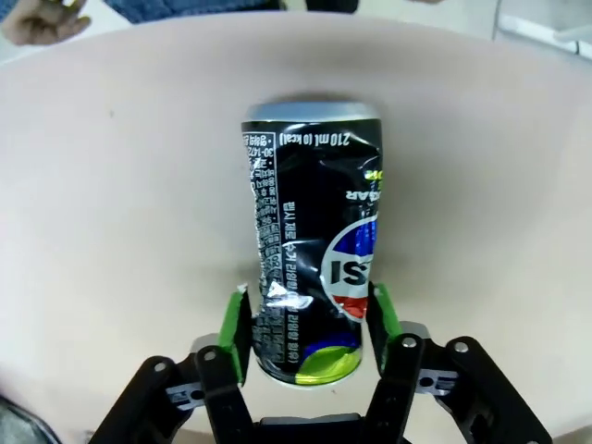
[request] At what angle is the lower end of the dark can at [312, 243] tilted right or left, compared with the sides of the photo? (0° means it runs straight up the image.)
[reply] 2° left.
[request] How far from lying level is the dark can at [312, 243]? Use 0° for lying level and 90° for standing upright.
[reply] 1°.
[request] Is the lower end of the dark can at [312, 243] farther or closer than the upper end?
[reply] Farther.
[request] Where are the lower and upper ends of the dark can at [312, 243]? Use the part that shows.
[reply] [307, 385] and [316, 100]
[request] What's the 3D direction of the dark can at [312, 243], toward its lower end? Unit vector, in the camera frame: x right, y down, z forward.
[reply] [-0.01, 0.95, 0.32]
